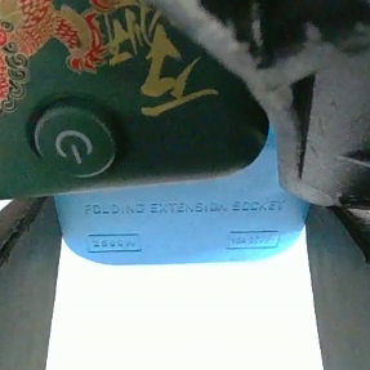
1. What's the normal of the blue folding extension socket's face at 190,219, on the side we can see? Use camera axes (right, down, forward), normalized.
[0.05, 0.68, -0.73]
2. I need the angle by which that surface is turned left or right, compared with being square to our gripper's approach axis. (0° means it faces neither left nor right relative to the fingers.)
4 degrees right
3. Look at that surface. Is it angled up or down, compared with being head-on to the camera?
Down
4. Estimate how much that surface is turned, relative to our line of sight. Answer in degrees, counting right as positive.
4
